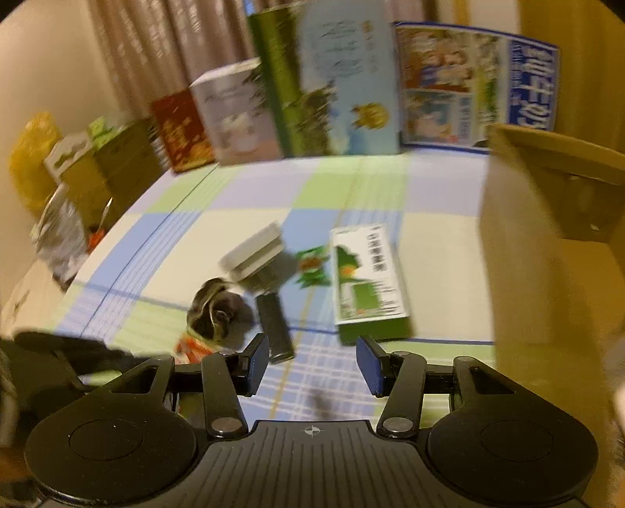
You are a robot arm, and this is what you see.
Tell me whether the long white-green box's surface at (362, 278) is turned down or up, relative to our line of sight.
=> up
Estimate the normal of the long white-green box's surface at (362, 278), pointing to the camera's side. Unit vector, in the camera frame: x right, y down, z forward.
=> [-0.17, -0.72, -0.68]
